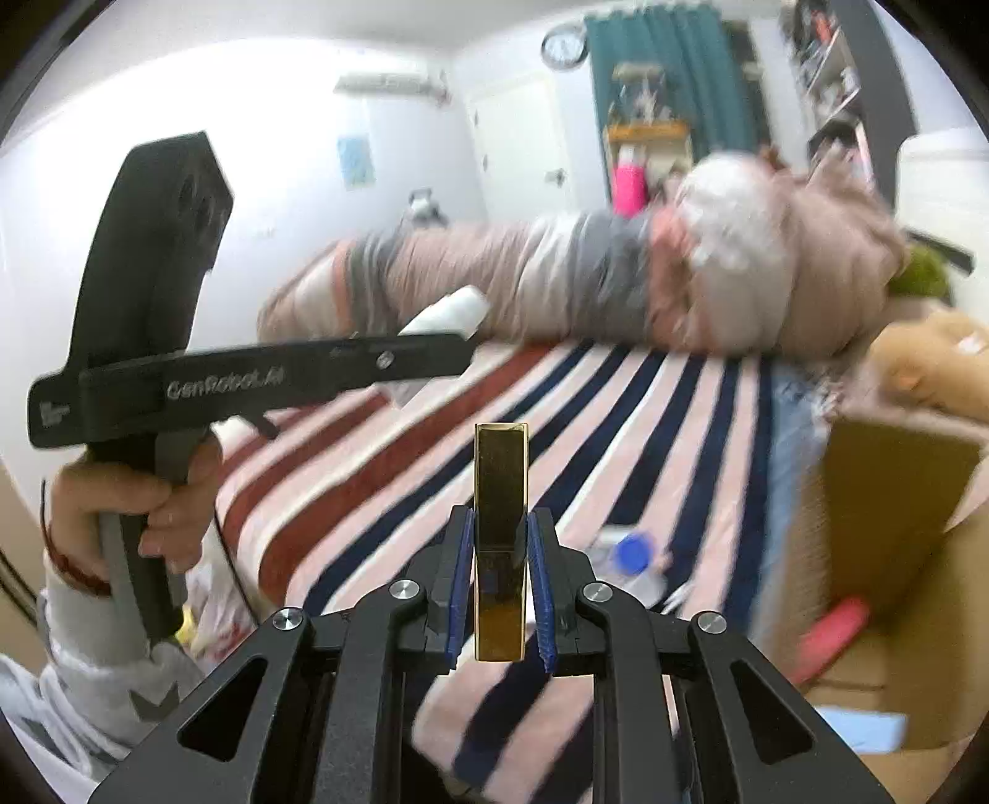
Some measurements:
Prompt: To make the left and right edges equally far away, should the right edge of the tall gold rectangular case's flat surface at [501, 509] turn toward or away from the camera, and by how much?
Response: turn it 1° toward the camera

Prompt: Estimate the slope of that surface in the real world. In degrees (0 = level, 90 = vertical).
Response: 57°

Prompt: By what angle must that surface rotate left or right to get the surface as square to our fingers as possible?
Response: 0°

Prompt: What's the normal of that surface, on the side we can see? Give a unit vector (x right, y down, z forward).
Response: x=0.00, y=-0.08, z=-1.00

